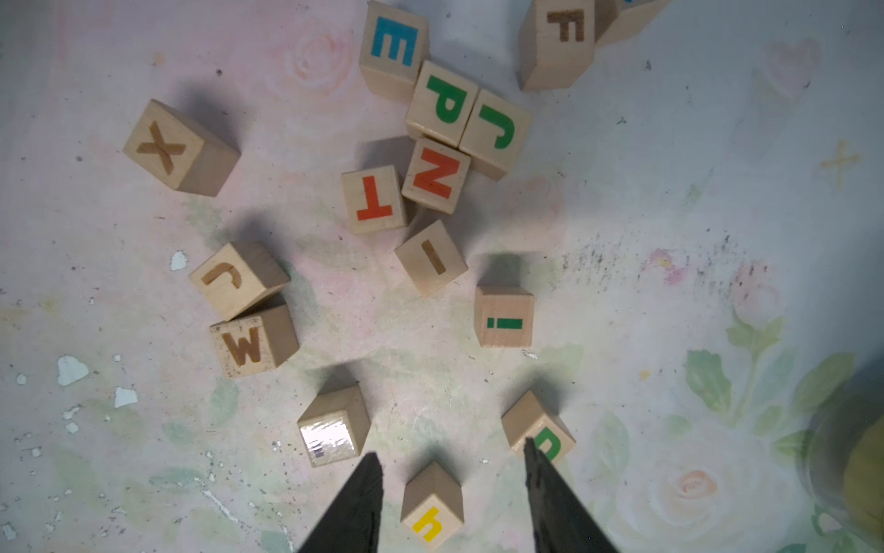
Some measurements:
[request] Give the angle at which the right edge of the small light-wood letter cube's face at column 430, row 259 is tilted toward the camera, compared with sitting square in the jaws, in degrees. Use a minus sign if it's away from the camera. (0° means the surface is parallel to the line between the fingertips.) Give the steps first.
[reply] Normal (right, down, forward): x=0.02, y=0.13, z=-0.99
Line between the fingertips: x=1.00, y=0.01, z=-0.02
Result: -2
